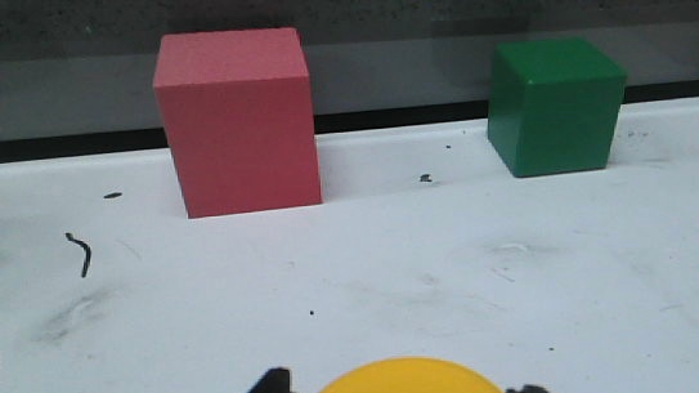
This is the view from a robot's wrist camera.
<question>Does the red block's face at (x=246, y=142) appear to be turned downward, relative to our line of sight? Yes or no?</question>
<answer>yes</answer>
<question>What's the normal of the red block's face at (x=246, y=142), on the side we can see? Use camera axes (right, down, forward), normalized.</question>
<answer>(0.14, 0.53, -0.84)</answer>
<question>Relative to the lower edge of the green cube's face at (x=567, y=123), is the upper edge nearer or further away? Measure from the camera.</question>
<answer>nearer</answer>
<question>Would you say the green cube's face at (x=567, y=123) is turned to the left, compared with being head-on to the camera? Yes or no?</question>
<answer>no</answer>
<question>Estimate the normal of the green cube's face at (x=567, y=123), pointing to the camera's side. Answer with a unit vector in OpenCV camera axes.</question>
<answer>(0.09, 0.52, -0.85)</answer>
